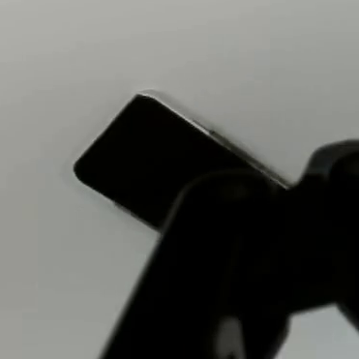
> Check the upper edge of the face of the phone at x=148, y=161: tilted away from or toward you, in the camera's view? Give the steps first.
Normal (right, down, forward): x=-0.11, y=0.36, z=-0.93
Result: Toward
